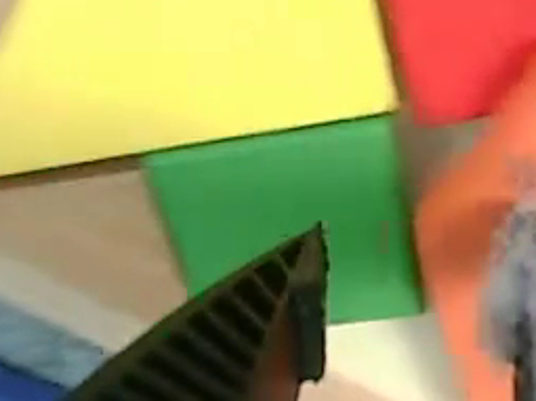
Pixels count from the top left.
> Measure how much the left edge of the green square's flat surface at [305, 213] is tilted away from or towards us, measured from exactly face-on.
away from us by 5°
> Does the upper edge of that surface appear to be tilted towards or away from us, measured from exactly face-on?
towards us
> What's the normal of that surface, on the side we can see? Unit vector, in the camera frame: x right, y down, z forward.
(-0.11, 0.55, -0.83)
